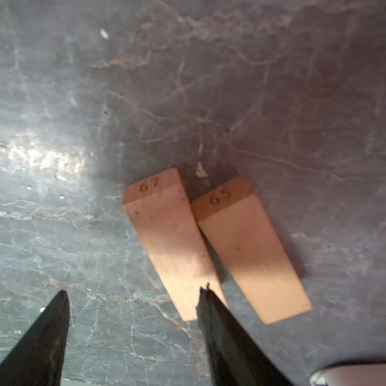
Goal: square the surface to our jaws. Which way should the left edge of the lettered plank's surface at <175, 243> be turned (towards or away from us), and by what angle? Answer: turn it towards us by 2°
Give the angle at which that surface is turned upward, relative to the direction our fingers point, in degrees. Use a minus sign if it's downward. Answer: 0
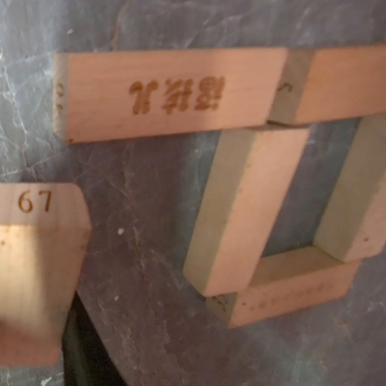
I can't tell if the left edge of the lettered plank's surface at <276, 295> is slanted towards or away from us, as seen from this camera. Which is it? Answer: towards us
